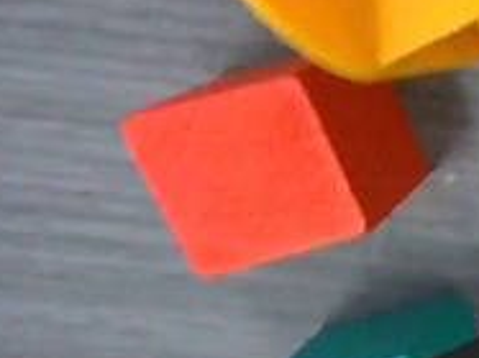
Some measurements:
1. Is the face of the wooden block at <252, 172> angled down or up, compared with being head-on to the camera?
Down.
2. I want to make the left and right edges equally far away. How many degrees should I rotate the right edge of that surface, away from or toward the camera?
Turn it away from the camera by 26°.
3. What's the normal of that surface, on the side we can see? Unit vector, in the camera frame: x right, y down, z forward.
[-0.43, 0.31, -0.85]
